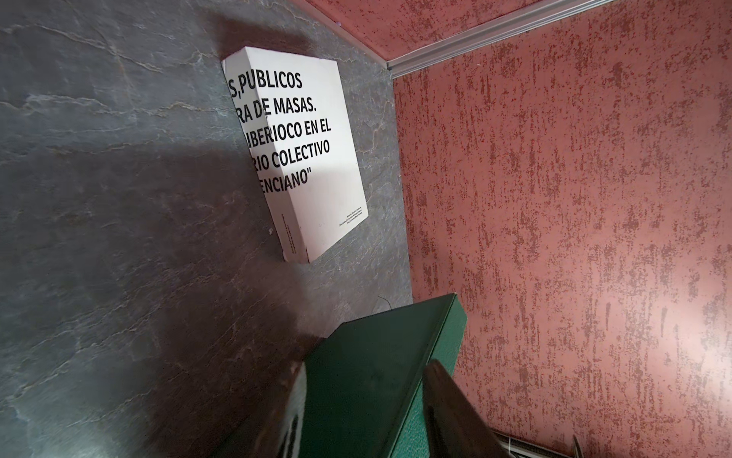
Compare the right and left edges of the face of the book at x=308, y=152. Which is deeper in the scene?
Right

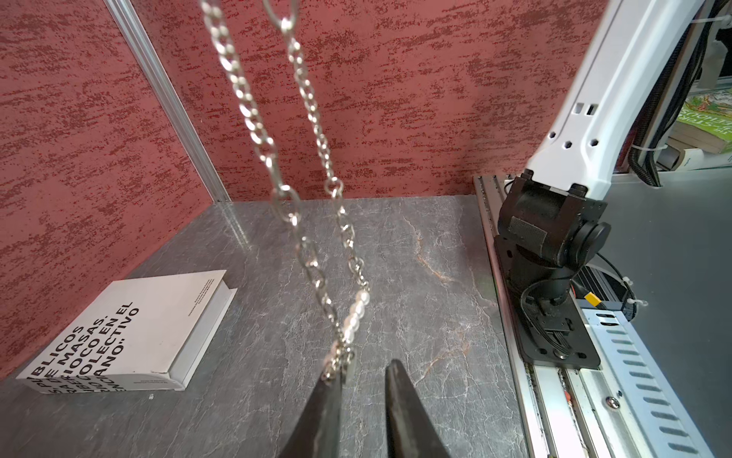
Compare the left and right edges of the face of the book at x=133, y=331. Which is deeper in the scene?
Left

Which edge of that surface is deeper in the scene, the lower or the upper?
Upper

